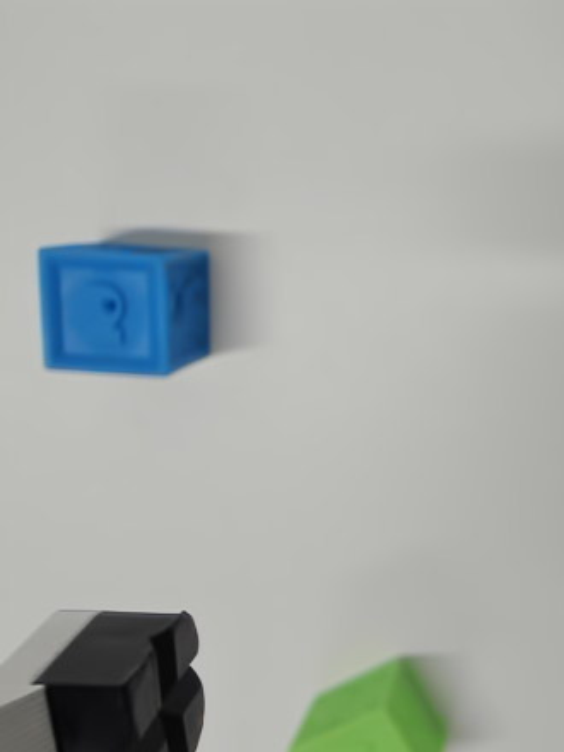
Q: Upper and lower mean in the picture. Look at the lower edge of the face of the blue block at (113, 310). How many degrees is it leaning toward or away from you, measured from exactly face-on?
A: Away from me by 7°
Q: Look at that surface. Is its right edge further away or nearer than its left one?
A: Nearer
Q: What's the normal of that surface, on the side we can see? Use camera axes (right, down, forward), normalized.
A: (-0.34, 0.17, -0.92)
